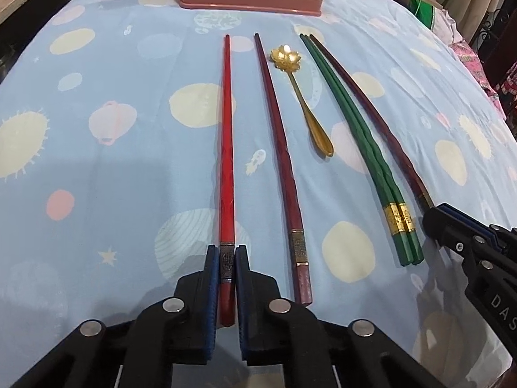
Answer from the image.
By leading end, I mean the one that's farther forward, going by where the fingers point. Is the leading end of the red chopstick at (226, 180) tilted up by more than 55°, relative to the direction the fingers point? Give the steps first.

Ends: upper (226, 34); lower (226, 326)
Axis, lower to upper (right, down, forward): [-0.06, -0.87, 0.48]
Fingers: [-0.12, -0.31, 0.94]
Result: nope

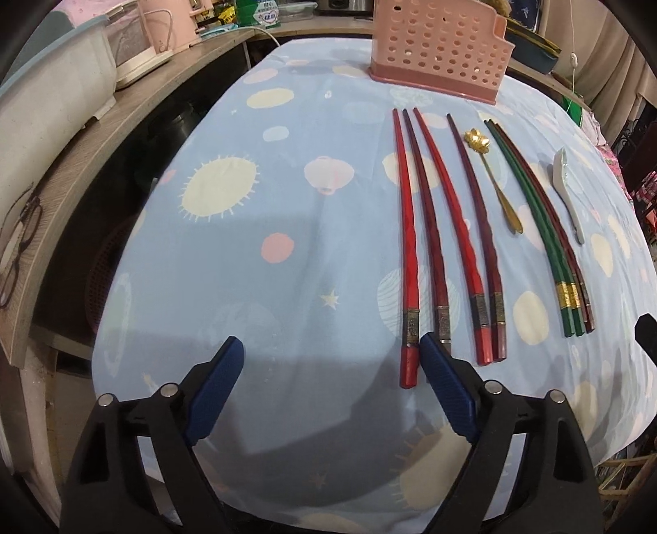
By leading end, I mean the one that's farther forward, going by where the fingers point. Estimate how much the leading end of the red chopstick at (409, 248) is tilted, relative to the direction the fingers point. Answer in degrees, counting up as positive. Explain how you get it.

Ends: upper (394, 109); lower (407, 388)
Axis, lower to upper (right, down, forward): [0.11, -0.90, 0.42]
Fingers: [-0.01, -0.27, 0.96]
Result: 49

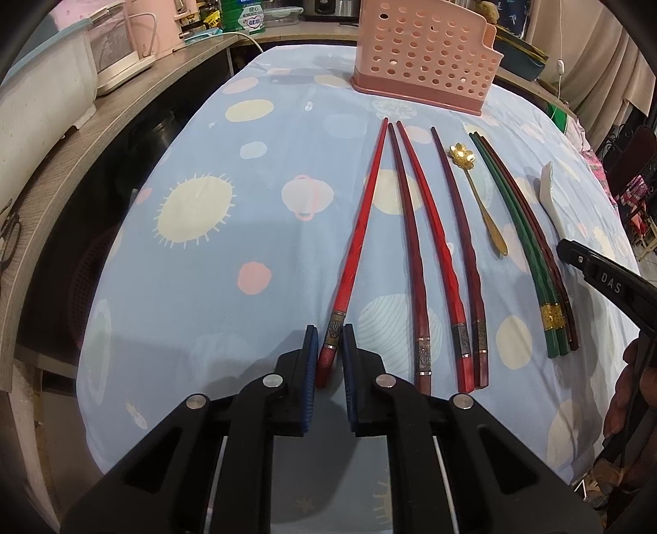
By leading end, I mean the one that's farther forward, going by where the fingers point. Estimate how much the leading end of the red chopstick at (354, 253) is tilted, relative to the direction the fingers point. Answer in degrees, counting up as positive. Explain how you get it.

Ends: upper (385, 117); lower (318, 387)
Axis, lower to upper (right, down, forward): [0.26, -0.86, 0.44]
Fingers: [-0.01, -0.27, 0.96]
Result: 47

